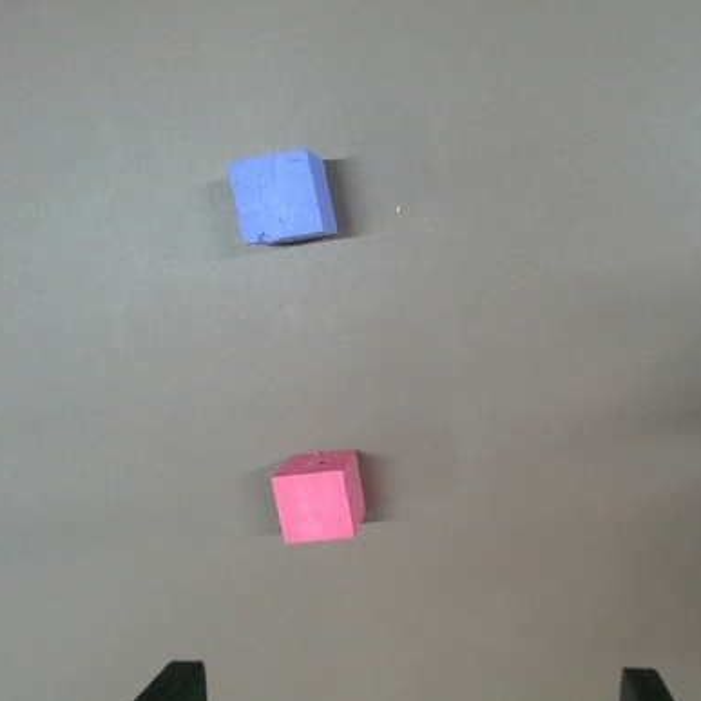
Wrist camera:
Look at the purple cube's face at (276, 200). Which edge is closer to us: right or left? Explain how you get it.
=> Normal (right, down, forward): x=-0.16, y=0.14, z=-0.98
Result: The right edge
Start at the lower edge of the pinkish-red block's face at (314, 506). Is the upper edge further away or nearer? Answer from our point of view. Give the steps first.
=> Normal (right, down, forward): x=-0.21, y=0.14, z=-0.97
Result: Nearer
